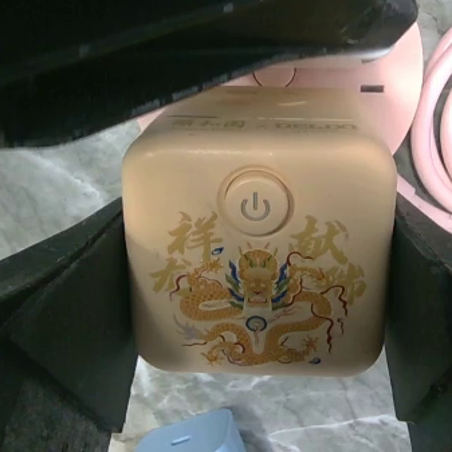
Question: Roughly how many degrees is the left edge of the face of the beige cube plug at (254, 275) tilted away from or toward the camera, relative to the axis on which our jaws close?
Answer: 0 degrees.

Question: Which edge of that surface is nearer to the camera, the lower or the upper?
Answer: Upper.

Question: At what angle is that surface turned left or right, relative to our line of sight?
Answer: Left by 3 degrees.

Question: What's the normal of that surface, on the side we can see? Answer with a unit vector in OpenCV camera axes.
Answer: (-0.10, 0.41, -0.91)

